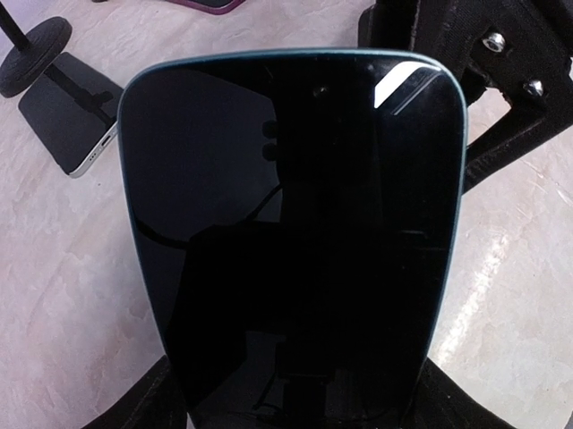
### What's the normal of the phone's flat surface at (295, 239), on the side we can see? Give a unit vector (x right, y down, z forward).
(-0.11, 0.30, -0.95)

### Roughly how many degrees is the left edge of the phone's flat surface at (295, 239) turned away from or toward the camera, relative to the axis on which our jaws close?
Away from the camera by 6 degrees.

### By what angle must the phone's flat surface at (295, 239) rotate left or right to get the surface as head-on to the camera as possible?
Turn it right by 5 degrees.

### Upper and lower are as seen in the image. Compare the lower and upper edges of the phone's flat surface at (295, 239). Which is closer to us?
The upper edge.

